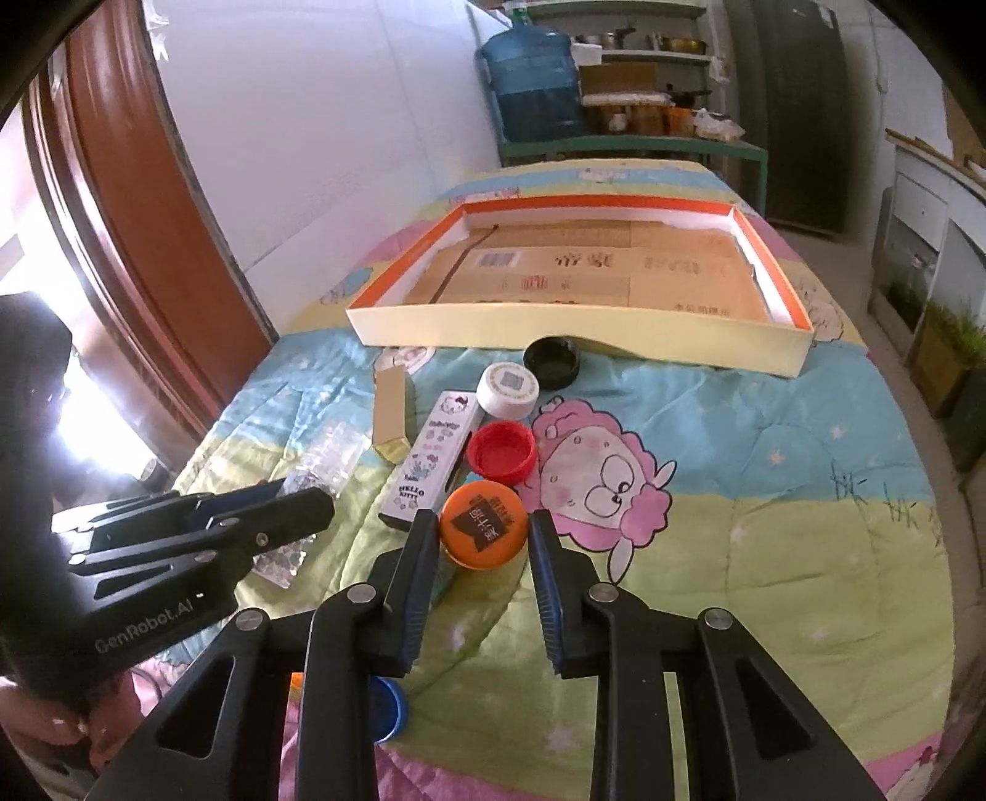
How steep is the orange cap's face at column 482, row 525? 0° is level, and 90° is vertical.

17 deg

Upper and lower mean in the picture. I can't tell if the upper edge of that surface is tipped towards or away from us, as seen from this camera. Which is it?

away

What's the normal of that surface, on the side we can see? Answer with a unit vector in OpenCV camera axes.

x=0.01, y=-0.55, z=-0.84

